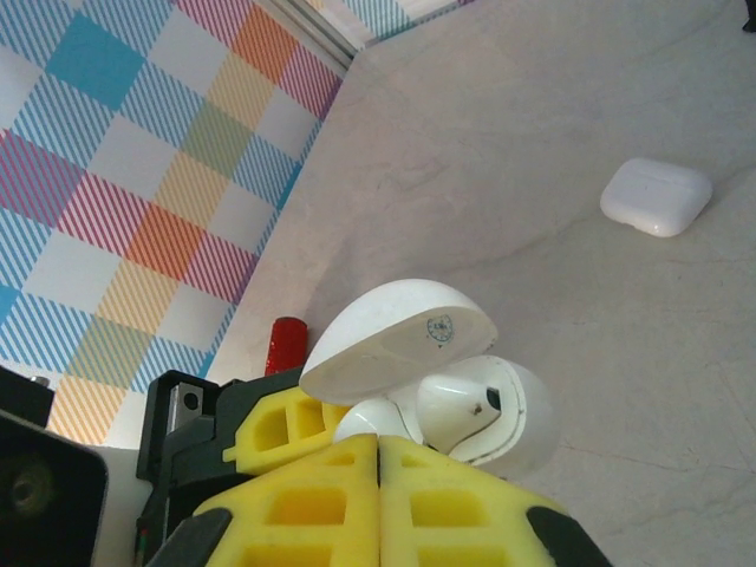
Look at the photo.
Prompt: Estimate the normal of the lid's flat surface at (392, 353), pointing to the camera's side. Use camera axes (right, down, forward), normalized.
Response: (-0.01, 0.68, -0.73)

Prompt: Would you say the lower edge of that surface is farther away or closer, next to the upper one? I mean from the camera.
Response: farther away

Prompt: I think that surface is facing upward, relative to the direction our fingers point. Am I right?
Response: nope

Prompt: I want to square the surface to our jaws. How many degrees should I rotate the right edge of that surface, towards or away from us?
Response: turn it away from us by 1 degree

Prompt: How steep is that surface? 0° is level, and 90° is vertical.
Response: 79 degrees

